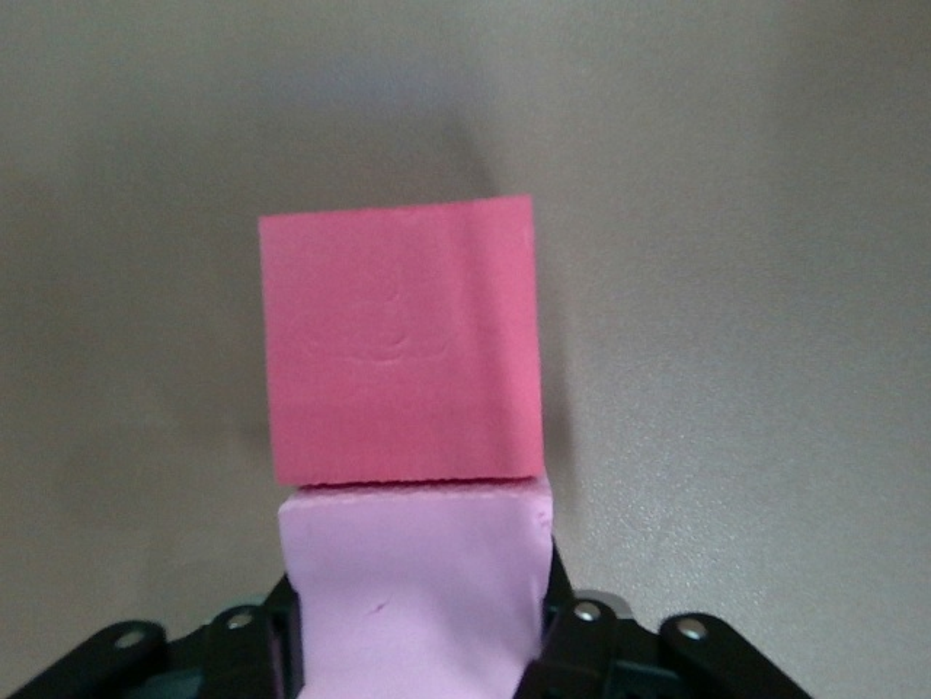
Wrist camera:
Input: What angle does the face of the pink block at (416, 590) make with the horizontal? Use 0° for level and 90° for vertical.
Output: 3°
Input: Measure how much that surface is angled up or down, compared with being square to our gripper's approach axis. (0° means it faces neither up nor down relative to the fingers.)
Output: up by 3°
